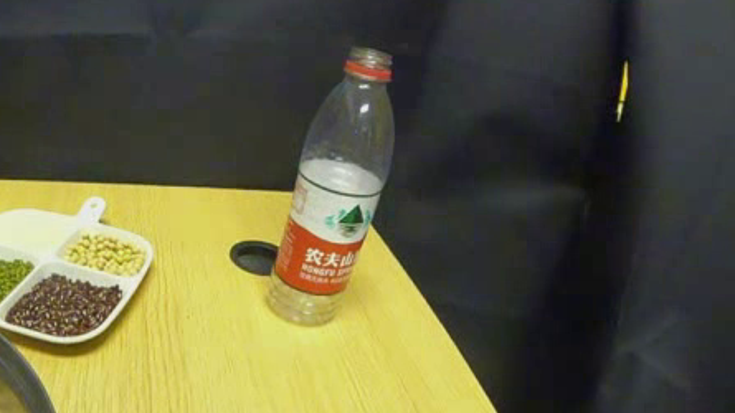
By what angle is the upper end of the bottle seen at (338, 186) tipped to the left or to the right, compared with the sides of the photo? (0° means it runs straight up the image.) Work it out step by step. Ends: upper (369, 48); lower (295, 322)
Result: right by 15°
